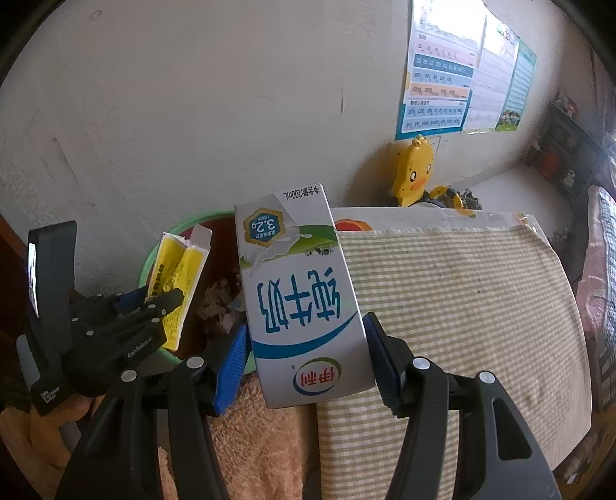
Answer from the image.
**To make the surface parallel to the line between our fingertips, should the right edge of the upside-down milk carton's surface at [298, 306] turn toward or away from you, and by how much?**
turn it away from me by 4 degrees

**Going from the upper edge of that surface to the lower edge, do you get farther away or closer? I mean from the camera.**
closer

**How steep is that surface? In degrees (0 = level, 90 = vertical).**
14 degrees

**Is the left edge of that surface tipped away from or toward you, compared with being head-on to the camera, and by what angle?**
away by 6 degrees

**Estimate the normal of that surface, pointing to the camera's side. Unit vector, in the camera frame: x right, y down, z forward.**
(-0.07, -0.38, -0.92)

